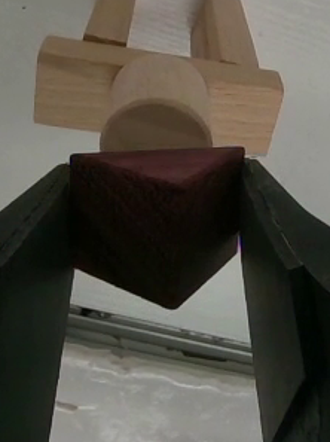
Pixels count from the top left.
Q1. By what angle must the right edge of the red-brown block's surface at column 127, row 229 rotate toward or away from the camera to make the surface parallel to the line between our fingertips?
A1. Turn it 23° away from the camera.

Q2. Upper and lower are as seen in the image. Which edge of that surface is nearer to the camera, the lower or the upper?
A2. Upper.

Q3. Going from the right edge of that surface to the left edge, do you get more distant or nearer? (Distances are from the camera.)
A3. More distant.

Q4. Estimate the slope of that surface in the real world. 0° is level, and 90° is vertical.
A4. 30°.

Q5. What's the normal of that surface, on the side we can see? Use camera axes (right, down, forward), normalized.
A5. [-0.42, 0.32, -0.85]

